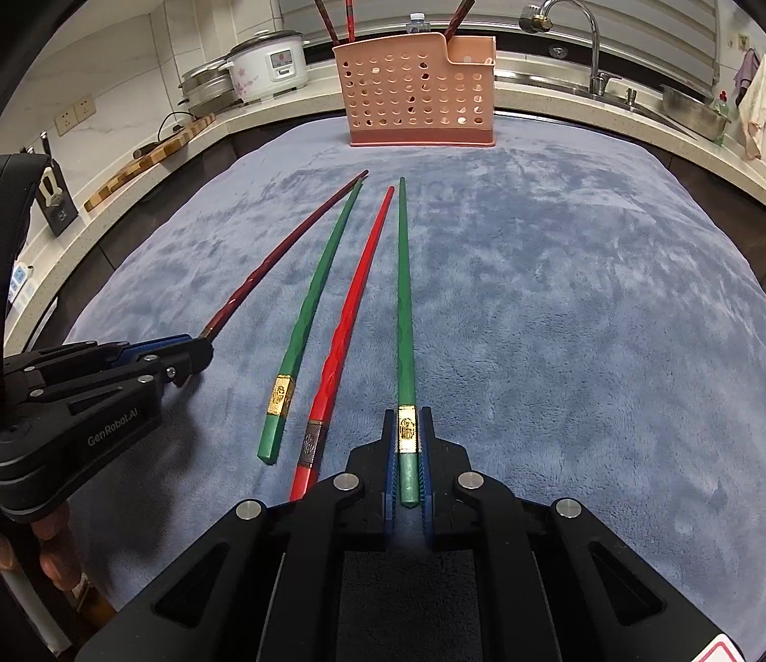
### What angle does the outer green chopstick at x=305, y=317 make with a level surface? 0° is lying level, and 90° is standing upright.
1°

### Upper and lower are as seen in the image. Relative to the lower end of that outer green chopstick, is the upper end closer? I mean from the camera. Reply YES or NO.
NO

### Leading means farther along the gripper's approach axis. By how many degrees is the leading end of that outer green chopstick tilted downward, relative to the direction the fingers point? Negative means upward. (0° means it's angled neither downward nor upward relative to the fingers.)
-38

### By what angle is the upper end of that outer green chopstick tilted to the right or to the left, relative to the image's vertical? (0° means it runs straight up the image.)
right by 19°

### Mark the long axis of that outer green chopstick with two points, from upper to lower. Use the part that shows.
x=361, y=177 and x=265, y=463

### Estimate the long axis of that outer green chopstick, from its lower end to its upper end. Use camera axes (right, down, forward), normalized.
(0.11, -0.78, 0.62)

